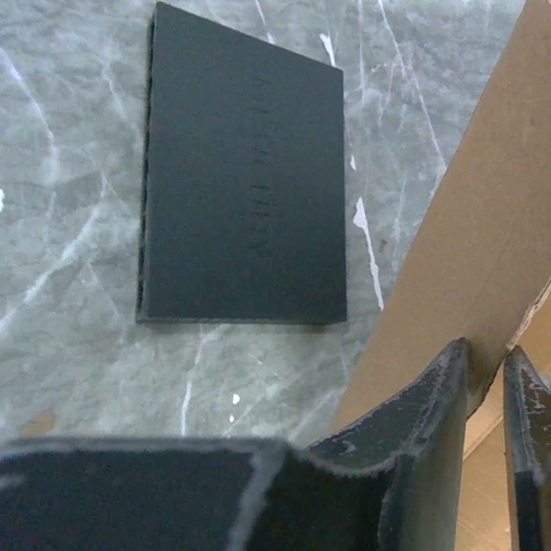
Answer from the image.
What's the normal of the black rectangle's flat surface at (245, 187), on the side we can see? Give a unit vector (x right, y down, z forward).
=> [0.34, -0.16, -0.93]
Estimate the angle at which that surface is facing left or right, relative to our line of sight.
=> right by 19°
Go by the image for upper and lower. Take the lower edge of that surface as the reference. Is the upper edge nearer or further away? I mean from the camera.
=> further away
